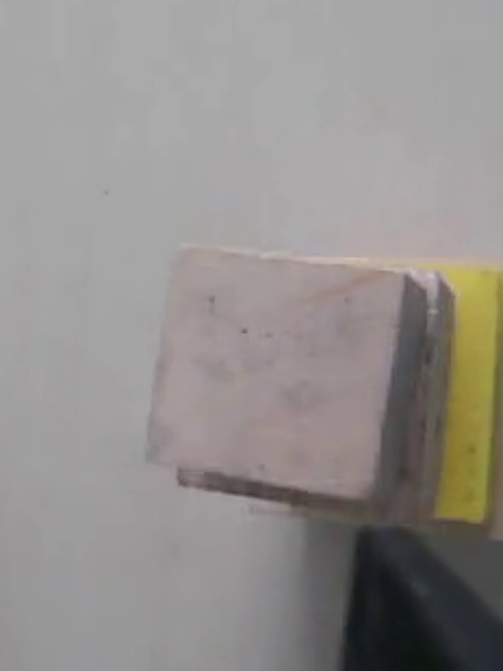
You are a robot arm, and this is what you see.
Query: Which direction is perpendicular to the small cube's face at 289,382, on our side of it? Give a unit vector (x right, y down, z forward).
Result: x=-0.22, y=-0.02, z=-0.98
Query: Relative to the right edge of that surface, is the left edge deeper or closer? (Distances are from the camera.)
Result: deeper
